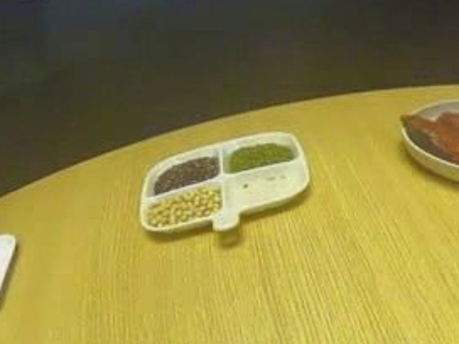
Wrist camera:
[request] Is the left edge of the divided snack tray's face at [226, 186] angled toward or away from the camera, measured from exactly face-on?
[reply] Away.
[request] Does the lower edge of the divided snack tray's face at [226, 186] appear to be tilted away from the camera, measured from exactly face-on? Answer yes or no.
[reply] No.
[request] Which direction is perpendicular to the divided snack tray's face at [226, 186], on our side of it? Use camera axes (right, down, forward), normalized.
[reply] x=-0.18, y=-0.84, z=-0.52
